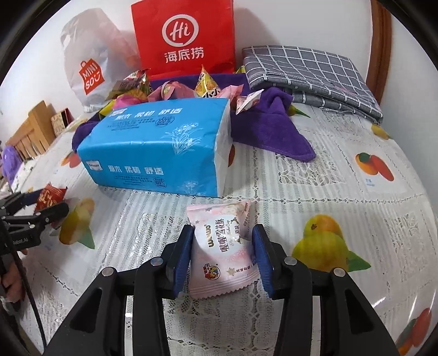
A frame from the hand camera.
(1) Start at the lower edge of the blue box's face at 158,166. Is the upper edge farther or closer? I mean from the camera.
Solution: Closer.
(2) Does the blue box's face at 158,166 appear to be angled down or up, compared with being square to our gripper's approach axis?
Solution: Down.
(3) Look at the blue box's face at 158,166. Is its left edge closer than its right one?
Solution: No.
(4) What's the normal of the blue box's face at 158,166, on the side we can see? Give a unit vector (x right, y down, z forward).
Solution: (-0.16, 0.68, -0.72)
